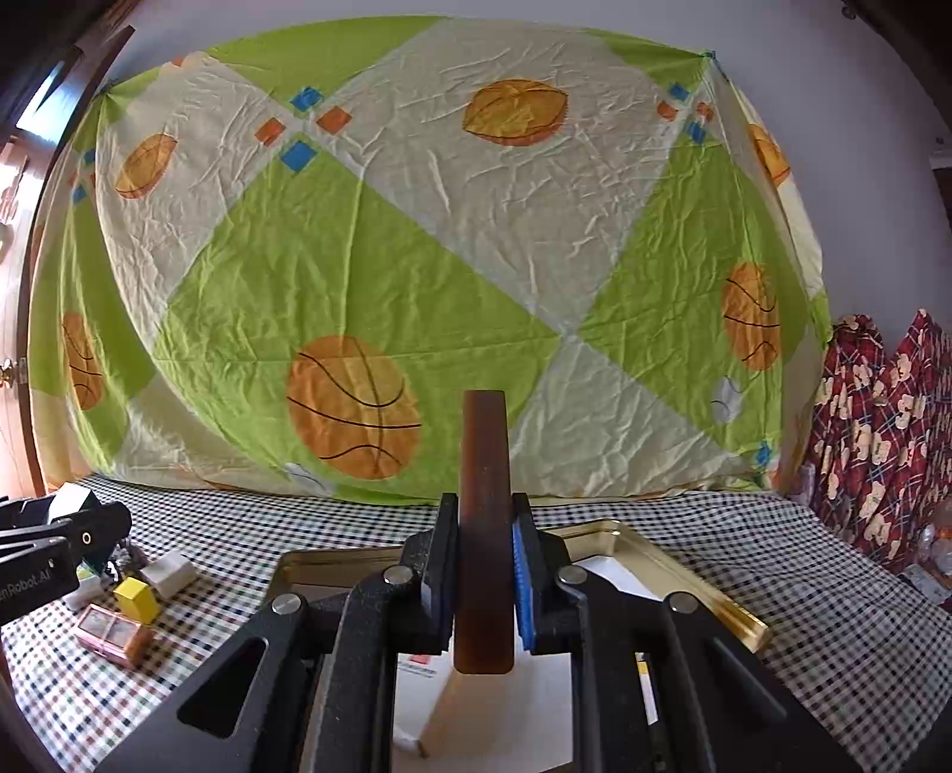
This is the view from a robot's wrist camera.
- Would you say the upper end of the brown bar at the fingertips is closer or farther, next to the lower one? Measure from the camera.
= farther
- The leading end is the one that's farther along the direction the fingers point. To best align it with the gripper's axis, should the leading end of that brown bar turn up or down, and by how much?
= turn it down by 39°
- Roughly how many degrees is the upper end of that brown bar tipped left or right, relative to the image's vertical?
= 0°
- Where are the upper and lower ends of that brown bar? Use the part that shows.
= [485, 390] and [484, 674]
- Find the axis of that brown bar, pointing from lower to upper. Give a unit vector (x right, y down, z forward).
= [0.02, -0.77, 0.64]
